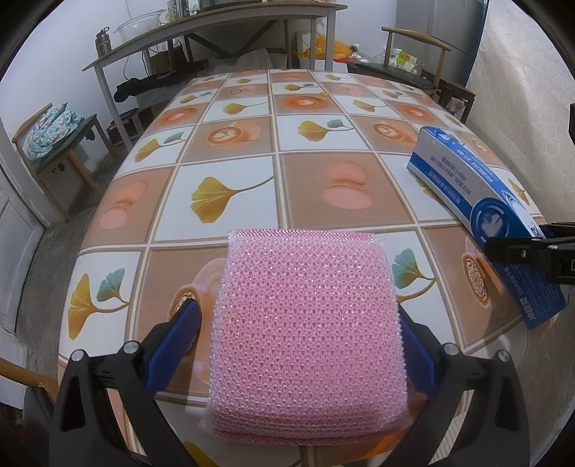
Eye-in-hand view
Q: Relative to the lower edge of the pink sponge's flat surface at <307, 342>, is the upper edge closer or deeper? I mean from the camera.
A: deeper
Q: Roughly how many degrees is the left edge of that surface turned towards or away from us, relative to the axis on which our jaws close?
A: 0°
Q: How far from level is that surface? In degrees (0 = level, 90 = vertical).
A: 4°
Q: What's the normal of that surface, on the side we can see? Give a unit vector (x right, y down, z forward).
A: x=0.01, y=-0.65, z=-0.76
